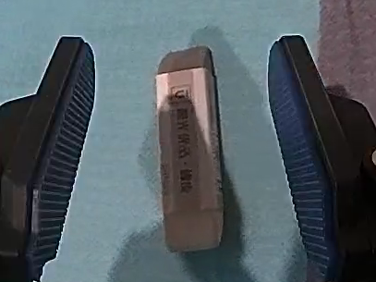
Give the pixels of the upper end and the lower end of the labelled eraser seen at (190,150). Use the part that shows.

(184,47) and (197,253)

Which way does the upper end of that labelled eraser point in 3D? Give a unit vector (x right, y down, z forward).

[-0.06, -0.97, 0.24]

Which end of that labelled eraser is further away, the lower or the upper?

Upper.

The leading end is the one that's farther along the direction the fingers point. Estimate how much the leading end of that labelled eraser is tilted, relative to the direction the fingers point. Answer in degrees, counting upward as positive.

38

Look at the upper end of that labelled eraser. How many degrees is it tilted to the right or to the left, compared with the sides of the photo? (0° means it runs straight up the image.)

Left by 4°.

